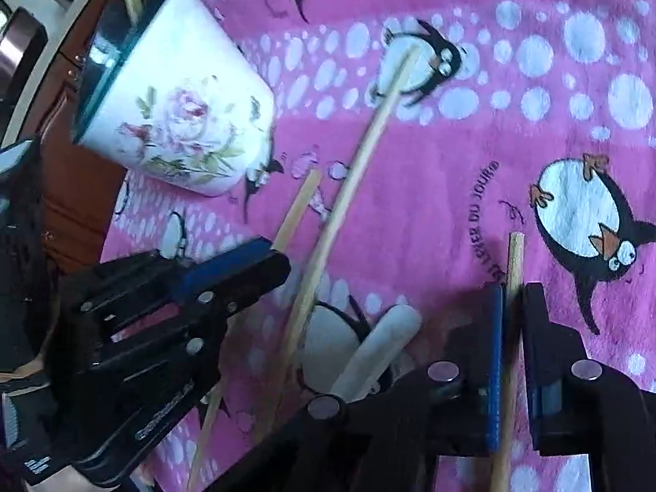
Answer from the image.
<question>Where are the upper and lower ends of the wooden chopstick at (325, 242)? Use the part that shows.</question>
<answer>(418, 49) and (263, 444)</answer>
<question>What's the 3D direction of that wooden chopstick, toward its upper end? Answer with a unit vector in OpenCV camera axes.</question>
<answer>[0.39, -0.92, -0.04]</answer>
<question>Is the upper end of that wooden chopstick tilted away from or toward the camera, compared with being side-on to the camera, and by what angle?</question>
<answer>3° toward</answer>
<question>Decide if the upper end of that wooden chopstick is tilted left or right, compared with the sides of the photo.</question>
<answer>right</answer>
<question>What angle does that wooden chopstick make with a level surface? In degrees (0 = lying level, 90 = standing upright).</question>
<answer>1°</answer>
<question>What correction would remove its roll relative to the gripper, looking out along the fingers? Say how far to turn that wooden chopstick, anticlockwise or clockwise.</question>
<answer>turn it 22° anticlockwise</answer>
